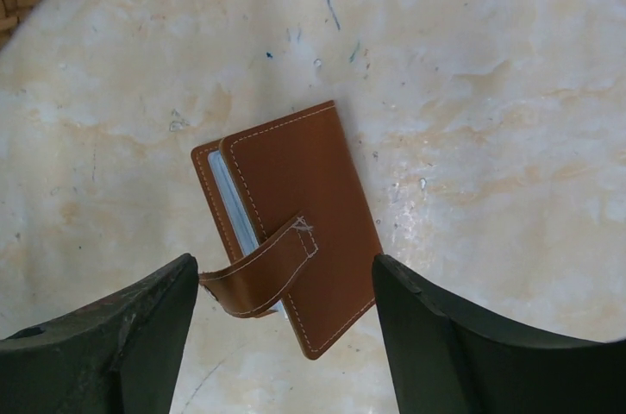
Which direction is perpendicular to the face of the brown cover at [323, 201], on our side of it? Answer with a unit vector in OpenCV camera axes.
(0.70, -0.14, -0.70)
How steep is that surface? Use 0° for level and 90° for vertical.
51 degrees
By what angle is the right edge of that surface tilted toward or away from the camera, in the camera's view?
47 degrees away from the camera
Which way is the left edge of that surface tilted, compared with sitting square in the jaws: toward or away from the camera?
Toward the camera
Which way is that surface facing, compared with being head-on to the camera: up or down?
Up
